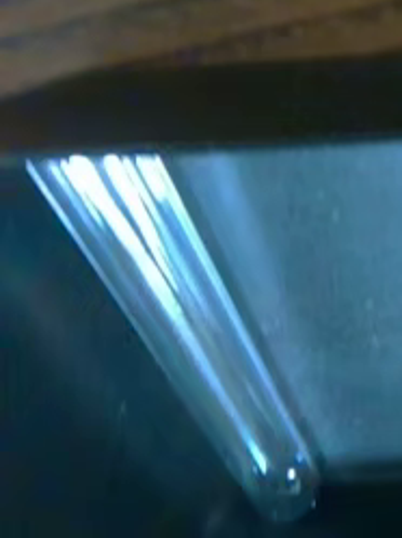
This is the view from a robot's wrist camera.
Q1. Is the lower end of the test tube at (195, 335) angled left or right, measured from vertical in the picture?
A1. Right.

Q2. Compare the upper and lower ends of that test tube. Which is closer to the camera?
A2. Upper.

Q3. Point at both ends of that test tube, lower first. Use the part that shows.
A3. (299, 516) and (85, 143)

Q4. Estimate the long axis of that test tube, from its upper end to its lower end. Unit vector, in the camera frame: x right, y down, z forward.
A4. [0.37, 0.78, 0.51]

